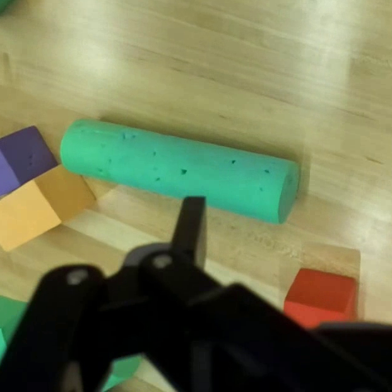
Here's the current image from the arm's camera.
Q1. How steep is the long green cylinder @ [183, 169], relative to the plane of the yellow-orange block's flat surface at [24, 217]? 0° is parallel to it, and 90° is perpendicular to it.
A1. 5°

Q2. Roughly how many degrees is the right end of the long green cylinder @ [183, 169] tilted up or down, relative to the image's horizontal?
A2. Down by 14°

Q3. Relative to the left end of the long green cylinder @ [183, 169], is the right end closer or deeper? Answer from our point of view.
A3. Closer

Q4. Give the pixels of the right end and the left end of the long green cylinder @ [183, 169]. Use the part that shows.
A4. [295, 197] and [62, 138]

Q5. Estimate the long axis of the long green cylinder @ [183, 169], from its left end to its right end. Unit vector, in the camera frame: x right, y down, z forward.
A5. x=0.86, y=0.24, z=-0.44

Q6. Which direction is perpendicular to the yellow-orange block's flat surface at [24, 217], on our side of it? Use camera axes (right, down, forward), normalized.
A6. x=-0.43, y=0.44, z=-0.79

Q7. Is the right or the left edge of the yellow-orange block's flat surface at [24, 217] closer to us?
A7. Right

